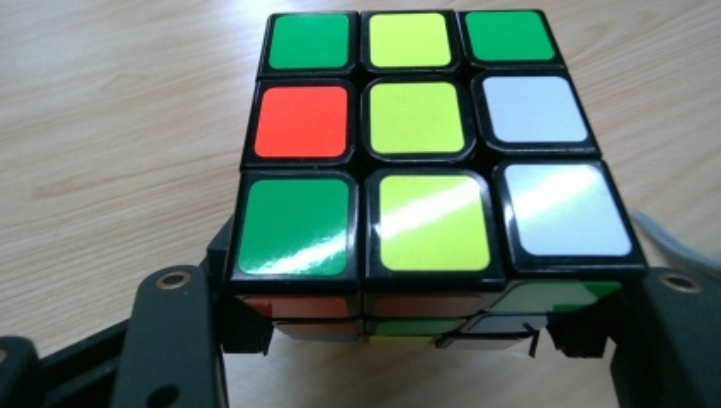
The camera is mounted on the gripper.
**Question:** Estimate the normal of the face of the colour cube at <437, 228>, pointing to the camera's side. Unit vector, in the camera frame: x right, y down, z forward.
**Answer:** x=-0.04, y=-0.46, z=-0.89

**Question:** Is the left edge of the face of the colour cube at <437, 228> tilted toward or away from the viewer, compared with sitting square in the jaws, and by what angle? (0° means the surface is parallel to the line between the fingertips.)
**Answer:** away by 2°

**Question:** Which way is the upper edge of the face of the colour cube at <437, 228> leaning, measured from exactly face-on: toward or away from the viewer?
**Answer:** away

